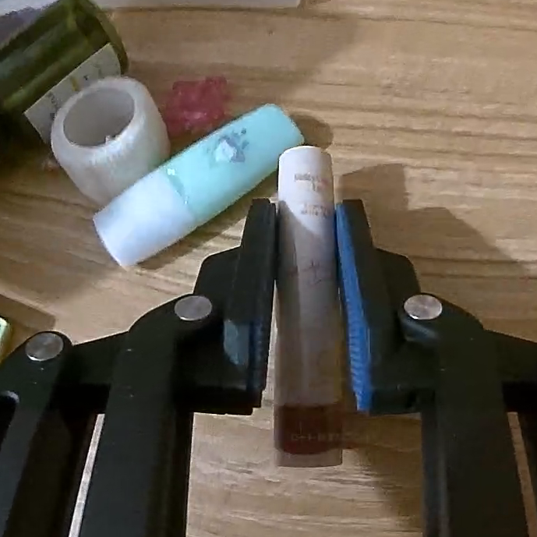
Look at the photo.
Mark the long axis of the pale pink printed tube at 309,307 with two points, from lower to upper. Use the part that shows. 309,466 and 309,146
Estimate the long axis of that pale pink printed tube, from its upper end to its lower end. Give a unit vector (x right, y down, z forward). x=-0.04, y=0.95, z=-0.30
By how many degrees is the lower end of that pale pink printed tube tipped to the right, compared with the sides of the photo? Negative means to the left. 0
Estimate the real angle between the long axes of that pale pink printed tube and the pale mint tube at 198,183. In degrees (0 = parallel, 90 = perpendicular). 49 degrees.
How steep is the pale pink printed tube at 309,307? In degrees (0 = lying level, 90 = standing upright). 4 degrees.
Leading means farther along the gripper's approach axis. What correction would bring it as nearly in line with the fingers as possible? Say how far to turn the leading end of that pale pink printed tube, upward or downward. Turn it downward by 37 degrees.
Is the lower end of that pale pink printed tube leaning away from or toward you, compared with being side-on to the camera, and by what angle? Toward me by 14 degrees.
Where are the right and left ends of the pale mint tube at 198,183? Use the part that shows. 290,117 and 106,249
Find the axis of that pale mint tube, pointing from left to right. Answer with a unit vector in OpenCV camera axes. x=0.77, y=-0.62, z=0.11
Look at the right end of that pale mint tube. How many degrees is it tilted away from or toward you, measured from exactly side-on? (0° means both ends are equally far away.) Away from me by 6 degrees.
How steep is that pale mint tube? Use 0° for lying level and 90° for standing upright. 1 degree.
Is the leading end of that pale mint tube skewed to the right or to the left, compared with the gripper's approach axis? To the right.
